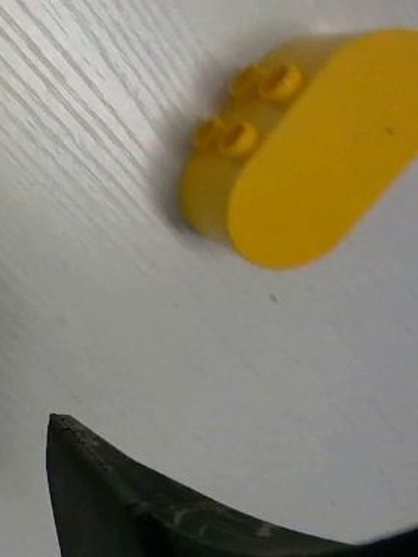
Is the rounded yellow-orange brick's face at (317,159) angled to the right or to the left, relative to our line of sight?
Right

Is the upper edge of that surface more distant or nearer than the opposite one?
Nearer

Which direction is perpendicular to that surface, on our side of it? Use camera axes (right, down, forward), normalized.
x=0.44, y=0.34, z=-0.83

